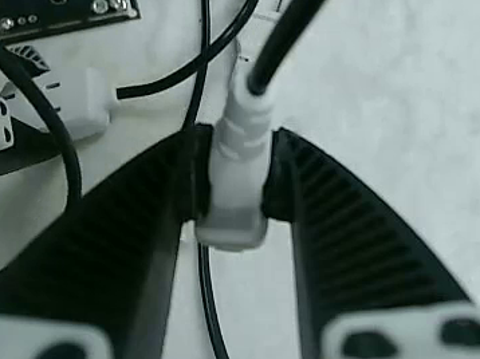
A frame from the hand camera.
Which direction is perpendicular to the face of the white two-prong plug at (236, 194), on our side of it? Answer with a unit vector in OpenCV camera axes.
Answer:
[-0.09, 0.55, -0.83]
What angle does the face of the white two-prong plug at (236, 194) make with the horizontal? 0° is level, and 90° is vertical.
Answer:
43 deg
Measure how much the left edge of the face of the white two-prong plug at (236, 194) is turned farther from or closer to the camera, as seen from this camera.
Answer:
6 deg farther from the camera
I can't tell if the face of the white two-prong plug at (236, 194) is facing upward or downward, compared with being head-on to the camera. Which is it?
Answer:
Downward
